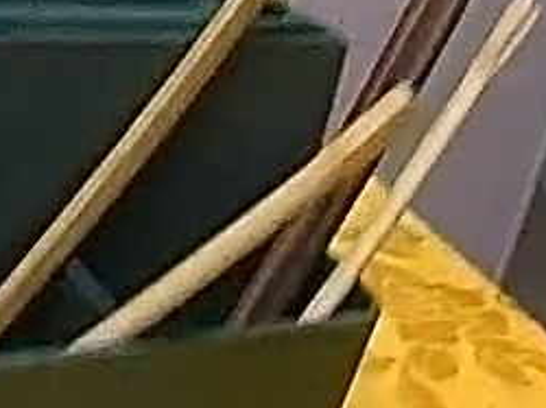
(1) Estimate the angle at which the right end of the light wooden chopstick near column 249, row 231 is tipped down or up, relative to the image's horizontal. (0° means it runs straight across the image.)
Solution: 38° up
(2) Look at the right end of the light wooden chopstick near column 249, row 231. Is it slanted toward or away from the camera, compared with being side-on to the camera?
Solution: toward the camera
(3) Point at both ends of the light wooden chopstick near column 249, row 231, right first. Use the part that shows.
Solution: column 416, row 96 and column 76, row 361
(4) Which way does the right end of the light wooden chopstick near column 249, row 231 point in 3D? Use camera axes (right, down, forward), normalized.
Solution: (0.79, -0.59, -0.17)
